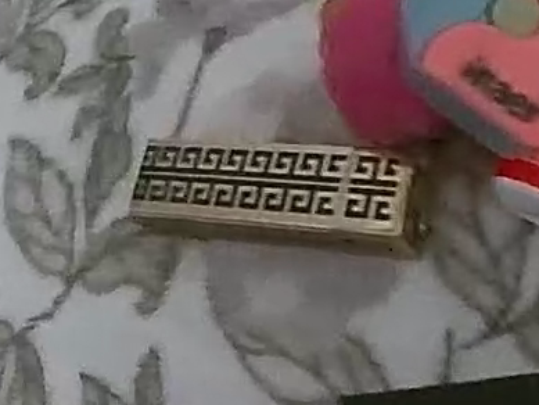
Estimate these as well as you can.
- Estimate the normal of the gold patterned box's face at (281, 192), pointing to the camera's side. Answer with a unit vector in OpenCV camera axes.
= (-0.48, -0.38, -0.79)
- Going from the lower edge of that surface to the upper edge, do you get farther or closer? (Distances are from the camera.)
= farther
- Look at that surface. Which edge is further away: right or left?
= the left edge
